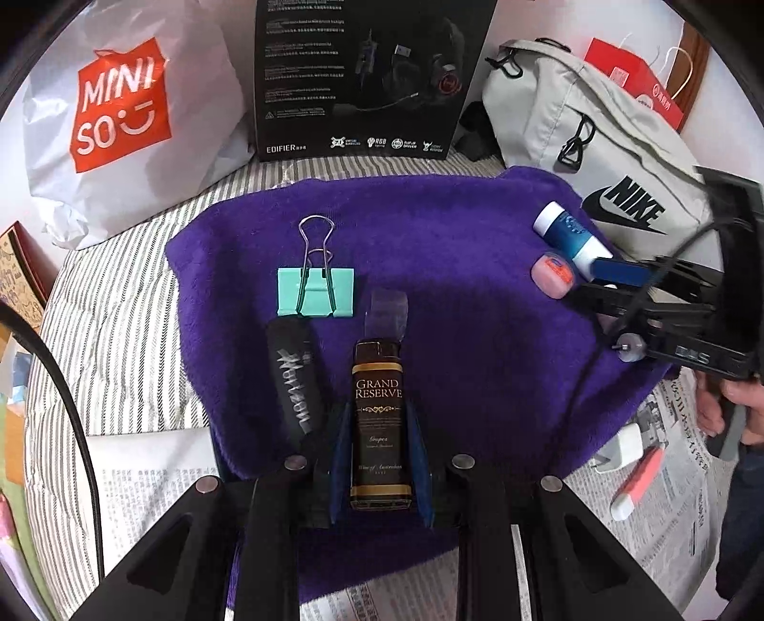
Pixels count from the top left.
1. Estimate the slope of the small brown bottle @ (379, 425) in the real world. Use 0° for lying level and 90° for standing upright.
5 degrees
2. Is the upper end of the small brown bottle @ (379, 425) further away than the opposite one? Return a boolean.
True
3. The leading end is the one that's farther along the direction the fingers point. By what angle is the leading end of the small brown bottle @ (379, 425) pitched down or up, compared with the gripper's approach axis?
Up by 41 degrees
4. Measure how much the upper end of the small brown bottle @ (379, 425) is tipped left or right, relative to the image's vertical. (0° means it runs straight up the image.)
Left by 3 degrees
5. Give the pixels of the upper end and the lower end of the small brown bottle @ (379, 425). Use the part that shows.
(375, 339) and (384, 510)
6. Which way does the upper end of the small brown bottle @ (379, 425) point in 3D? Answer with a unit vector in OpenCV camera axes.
[-0.06, -0.79, 0.61]
